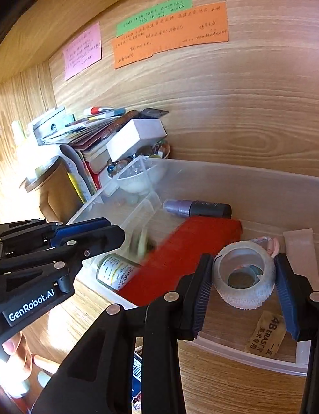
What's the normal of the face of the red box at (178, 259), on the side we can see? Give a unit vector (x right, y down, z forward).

[-0.21, -0.88, -0.42]

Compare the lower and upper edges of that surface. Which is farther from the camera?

Upper

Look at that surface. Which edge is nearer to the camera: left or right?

Right

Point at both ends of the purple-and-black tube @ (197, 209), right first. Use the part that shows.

(232, 211) and (163, 206)

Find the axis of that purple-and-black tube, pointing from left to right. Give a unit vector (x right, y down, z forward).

[0.74, 0.05, -0.67]

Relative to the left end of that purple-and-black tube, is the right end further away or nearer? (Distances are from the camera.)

Nearer

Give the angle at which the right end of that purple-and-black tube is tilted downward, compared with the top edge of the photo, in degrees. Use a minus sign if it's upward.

4

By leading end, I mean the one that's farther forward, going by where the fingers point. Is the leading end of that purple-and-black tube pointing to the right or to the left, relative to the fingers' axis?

Left

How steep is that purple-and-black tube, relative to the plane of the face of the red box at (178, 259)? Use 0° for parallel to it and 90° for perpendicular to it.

5 degrees

